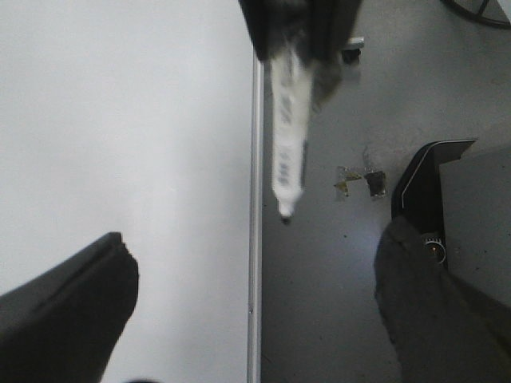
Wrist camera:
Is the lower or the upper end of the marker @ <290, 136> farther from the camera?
lower
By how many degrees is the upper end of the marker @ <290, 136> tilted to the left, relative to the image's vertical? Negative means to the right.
-4
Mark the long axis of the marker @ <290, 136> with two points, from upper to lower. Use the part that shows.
<295, 47> and <285, 222>
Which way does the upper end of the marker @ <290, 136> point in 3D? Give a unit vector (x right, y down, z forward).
[0.00, -0.75, -0.66]
